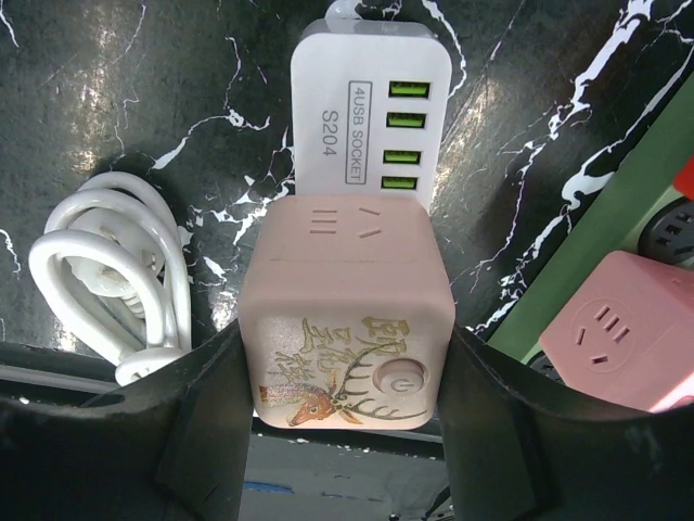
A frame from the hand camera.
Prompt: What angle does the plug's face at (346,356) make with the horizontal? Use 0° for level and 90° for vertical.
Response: 9°

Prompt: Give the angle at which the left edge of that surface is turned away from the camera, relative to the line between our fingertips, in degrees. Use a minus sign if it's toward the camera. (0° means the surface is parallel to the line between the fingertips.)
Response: -1

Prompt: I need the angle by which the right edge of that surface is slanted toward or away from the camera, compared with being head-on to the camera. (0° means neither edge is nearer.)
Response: 1° away

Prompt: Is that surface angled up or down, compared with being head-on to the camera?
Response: down

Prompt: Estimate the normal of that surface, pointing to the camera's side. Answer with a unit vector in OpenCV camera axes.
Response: [0.01, 0.50, -0.87]

